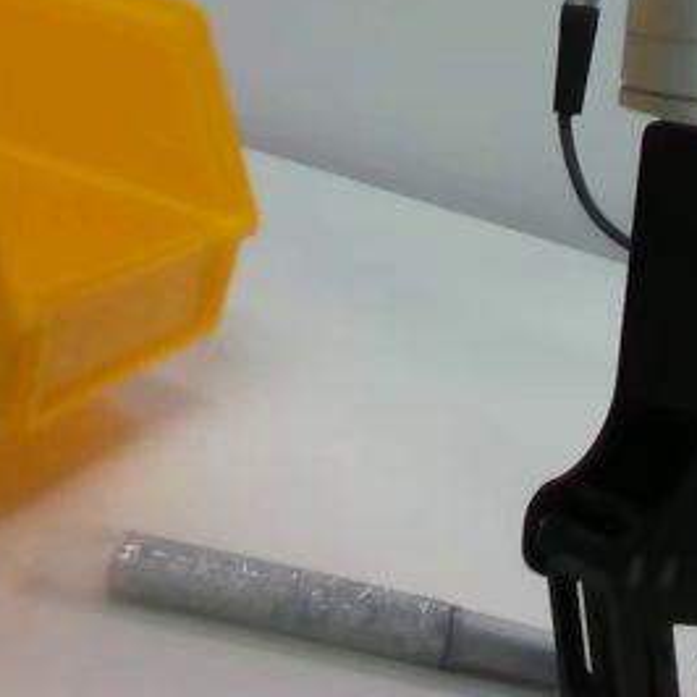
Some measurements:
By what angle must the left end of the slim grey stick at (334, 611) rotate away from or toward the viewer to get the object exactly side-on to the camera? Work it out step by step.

Ends: left (109, 562); right (560, 662)
Axis, right to left (right, down, forward): x=-0.98, y=-0.22, z=-0.02
Result: Turn it 3 degrees away from the viewer

